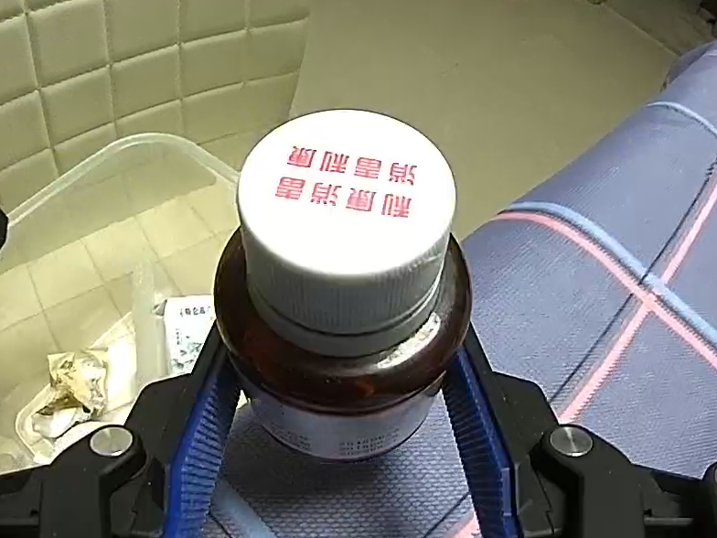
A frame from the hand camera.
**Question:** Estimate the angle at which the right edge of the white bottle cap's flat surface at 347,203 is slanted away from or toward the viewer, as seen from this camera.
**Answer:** toward the viewer by 1°

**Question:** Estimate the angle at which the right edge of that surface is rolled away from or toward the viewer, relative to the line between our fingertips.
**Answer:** toward the viewer by 1°

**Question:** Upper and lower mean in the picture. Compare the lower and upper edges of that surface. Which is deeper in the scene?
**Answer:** the upper edge

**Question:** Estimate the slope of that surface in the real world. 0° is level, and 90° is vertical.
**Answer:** 12°

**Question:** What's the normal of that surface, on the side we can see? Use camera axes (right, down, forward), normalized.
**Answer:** (0.01, -0.49, -0.87)

